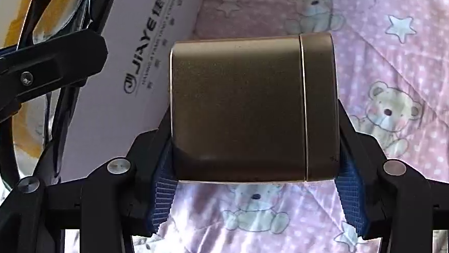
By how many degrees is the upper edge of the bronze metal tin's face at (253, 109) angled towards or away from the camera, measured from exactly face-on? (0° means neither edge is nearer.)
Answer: towards by 2 degrees
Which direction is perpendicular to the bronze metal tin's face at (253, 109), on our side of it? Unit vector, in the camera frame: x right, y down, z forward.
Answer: (-0.20, 0.09, -0.98)
